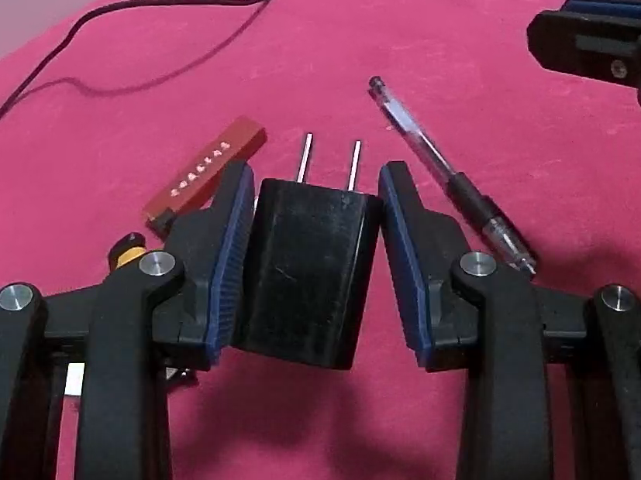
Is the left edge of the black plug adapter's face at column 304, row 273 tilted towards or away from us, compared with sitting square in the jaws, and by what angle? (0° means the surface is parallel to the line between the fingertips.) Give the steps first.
Normal (right, down, forward): [-0.05, -0.12, -0.99]
Line between the fingertips: [1.00, 0.00, 0.03]
Result: 5 degrees away
